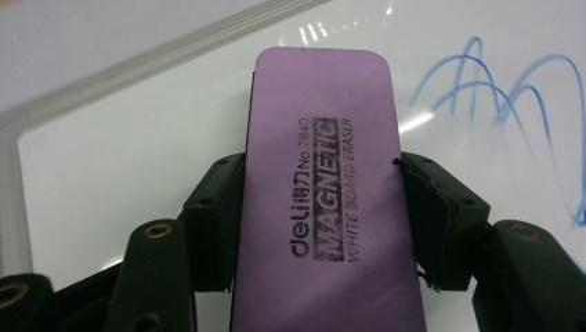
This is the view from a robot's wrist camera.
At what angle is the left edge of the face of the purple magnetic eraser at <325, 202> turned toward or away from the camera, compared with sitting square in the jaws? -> 2 degrees toward the camera
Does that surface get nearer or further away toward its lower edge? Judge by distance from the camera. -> nearer
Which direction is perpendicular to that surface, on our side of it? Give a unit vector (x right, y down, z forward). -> (0.05, -0.37, -0.93)
